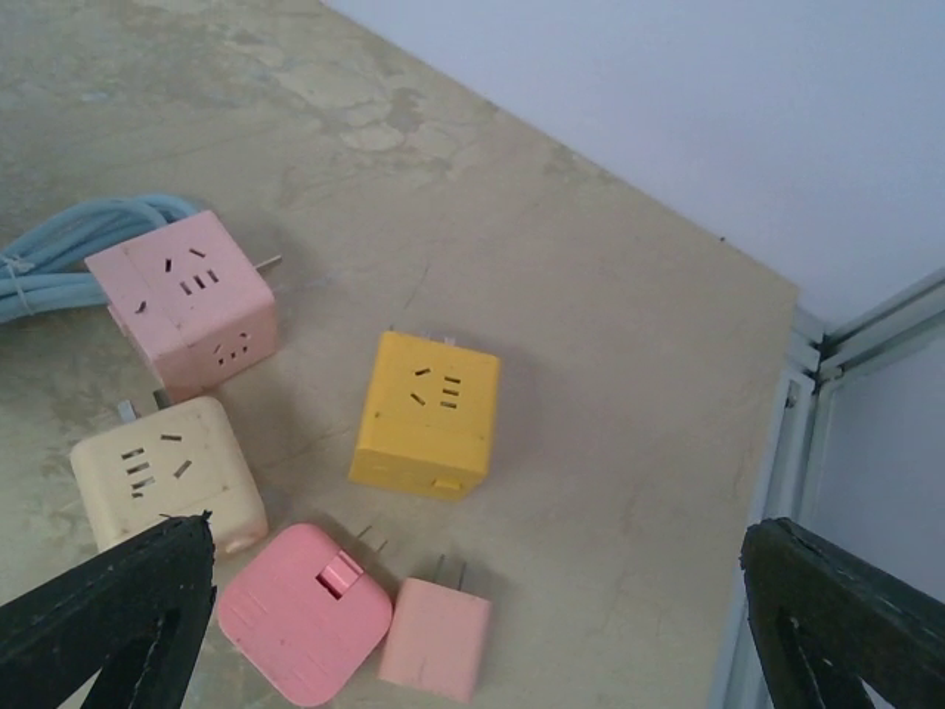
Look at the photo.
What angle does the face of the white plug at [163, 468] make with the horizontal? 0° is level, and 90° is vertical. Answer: 1 degree
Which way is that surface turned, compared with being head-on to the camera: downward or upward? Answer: up
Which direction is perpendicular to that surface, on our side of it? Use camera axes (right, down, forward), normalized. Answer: [0.26, -0.44, -0.86]
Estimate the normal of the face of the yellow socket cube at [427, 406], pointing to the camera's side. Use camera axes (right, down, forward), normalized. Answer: [0.25, -0.43, -0.87]
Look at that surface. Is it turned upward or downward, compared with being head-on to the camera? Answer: up
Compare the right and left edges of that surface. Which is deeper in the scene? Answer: right
